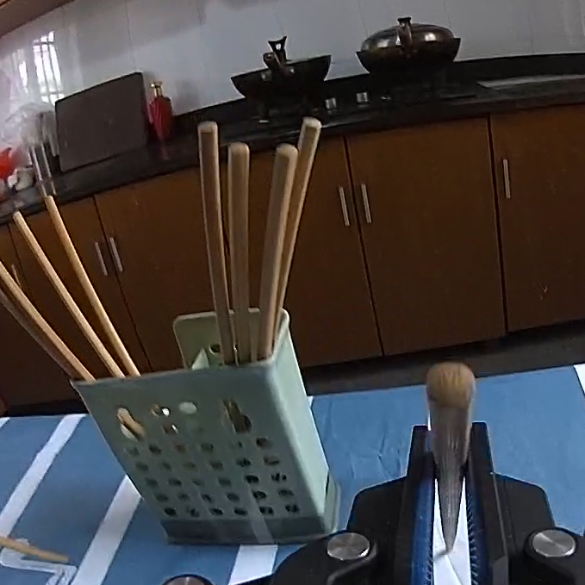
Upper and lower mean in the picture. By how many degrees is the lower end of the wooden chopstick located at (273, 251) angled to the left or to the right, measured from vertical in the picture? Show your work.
Ends: lower (264, 360); upper (288, 144)
Result: 6° left.
